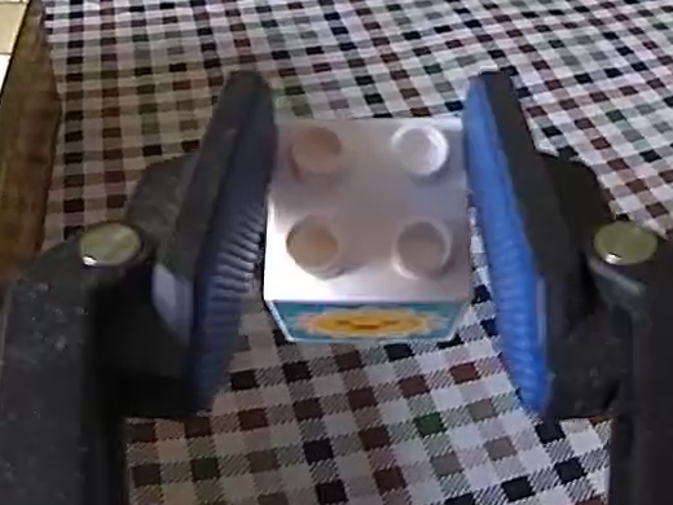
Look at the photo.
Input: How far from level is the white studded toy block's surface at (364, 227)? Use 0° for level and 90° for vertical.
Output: 32 degrees
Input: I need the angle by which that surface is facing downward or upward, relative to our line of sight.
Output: 11 degrees upward
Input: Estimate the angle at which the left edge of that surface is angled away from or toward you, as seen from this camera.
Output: 5 degrees toward me
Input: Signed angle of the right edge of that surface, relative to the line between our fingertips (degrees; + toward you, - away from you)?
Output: -5
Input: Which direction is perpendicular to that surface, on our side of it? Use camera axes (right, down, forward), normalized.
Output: [0.06, -0.17, -0.98]
